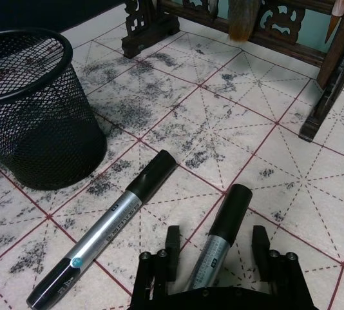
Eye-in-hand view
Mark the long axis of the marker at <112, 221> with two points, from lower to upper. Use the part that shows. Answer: <32, 309> and <171, 155>
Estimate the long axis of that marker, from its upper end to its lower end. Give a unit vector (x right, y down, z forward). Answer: [-0.60, 0.67, -0.43]
